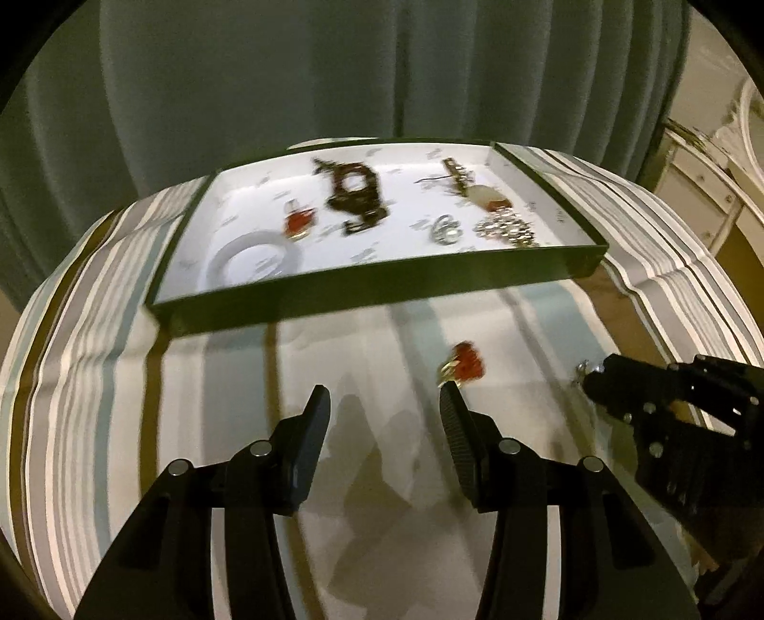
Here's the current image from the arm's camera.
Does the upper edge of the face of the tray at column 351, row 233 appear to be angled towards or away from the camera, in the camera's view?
Away from the camera

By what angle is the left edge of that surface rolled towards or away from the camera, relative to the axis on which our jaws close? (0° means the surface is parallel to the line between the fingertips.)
0 degrees

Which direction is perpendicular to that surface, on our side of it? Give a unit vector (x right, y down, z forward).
(0.00, -0.63, -0.78)

